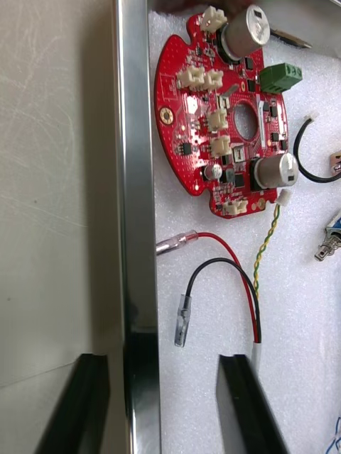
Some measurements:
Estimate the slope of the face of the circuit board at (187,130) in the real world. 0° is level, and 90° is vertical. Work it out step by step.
Normal (right, down, forward): x=0.52, y=0.02, z=-0.85
Up: x=0.52, y=0.03, z=-0.85
Result: 1 degree

